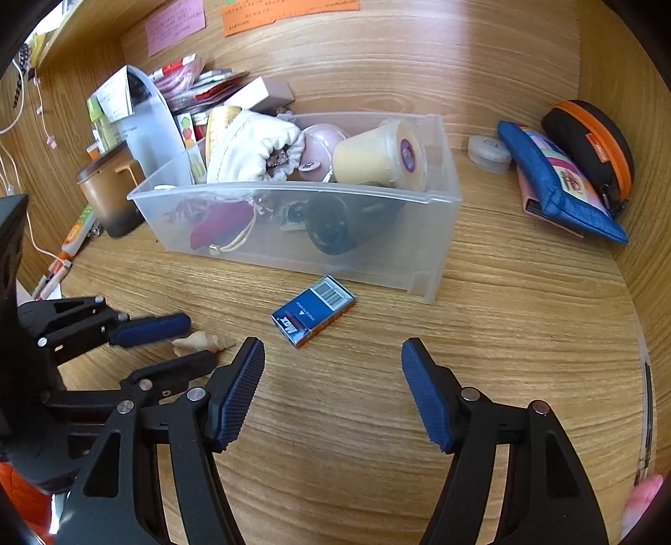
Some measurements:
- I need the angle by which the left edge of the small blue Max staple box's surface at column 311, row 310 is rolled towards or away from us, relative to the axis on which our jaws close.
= Away from us by 6°
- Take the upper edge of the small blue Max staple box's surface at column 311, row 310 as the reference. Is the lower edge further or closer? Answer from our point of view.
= Closer
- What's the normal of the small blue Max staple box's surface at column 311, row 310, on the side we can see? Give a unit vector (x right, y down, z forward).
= x=-0.09, y=-0.68, z=-0.73
